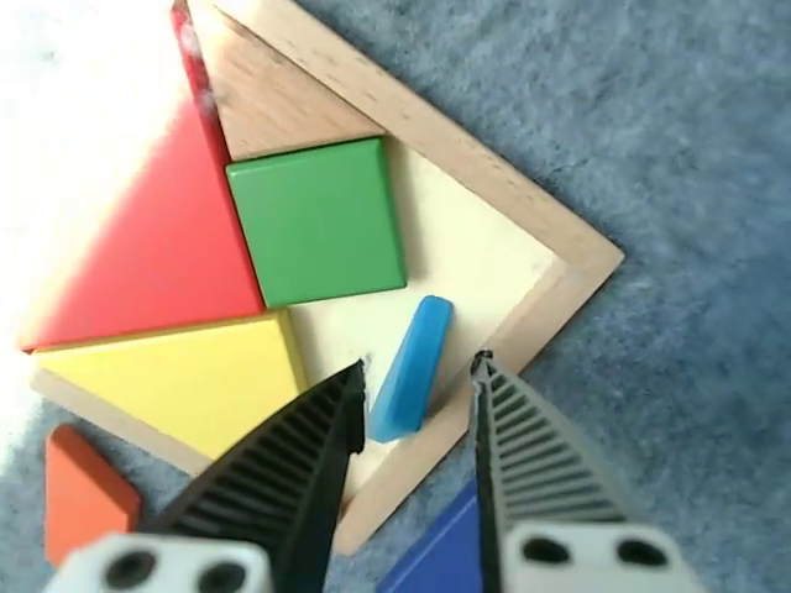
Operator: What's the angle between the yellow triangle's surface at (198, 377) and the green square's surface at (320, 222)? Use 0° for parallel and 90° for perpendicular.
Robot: 1°
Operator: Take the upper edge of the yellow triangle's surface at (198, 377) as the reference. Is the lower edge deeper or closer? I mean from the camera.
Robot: Deeper
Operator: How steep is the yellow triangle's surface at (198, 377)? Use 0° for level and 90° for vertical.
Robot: 1°
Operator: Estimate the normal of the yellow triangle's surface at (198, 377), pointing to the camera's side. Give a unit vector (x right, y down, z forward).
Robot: (-0.05, 0.40, -0.92)
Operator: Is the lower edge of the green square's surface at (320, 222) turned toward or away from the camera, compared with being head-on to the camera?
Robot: Away from the camera
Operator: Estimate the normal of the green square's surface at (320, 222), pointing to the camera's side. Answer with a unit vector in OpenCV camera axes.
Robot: (-0.05, 0.41, -0.91)
